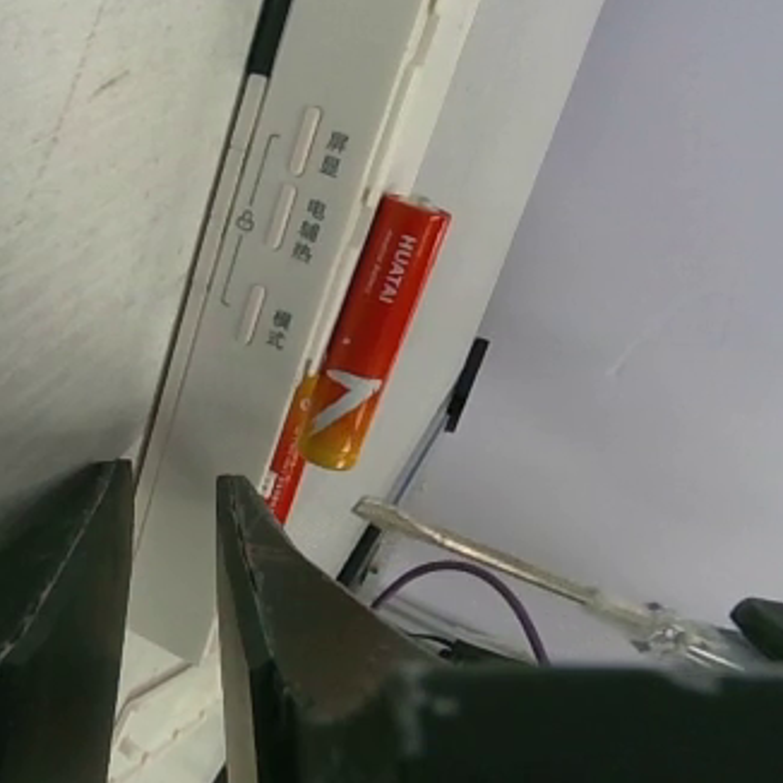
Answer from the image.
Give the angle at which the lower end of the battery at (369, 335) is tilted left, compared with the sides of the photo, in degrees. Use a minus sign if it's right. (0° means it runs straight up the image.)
20

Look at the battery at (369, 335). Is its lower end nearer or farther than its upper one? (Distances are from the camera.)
Farther.

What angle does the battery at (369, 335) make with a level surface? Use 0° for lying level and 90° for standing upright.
1 deg.

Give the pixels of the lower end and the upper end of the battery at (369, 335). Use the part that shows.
(321, 466) and (419, 199)

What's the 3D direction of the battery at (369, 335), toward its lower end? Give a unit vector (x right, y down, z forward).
(-0.33, 0.85, 0.42)

